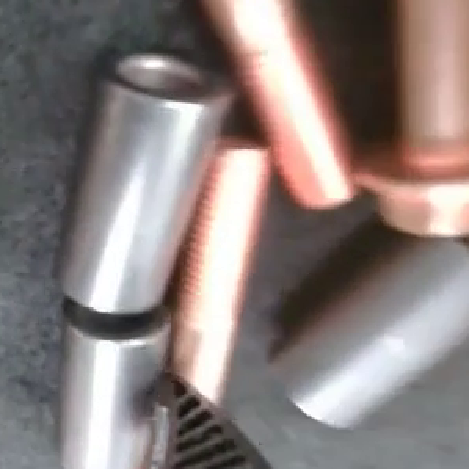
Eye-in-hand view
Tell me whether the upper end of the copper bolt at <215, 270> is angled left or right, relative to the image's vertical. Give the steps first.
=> Ends: upper <243, 141>; lower <187, 396>
Result: right
